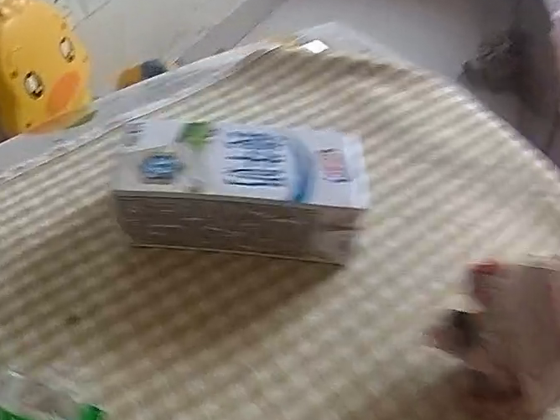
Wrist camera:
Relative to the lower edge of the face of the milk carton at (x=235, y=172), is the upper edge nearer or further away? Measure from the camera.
further away
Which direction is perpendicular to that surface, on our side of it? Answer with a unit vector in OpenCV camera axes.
x=0.08, y=-0.68, z=-0.73
